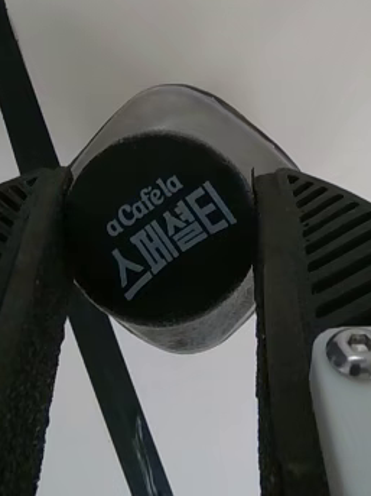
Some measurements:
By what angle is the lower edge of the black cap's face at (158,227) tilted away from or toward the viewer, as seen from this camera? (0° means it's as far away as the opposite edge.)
9° away.
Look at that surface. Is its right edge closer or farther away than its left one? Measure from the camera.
Closer.
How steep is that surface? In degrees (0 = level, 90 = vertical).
8°.
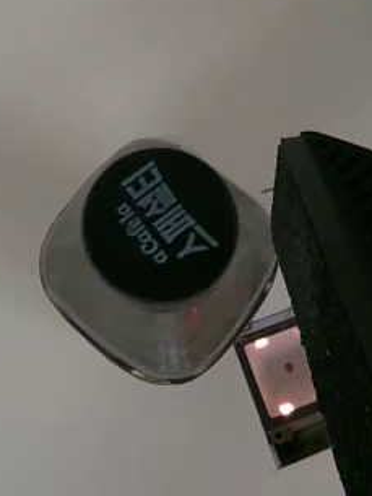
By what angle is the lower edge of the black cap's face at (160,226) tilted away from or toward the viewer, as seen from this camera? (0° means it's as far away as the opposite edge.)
11° toward.
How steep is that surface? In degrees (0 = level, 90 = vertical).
1°.
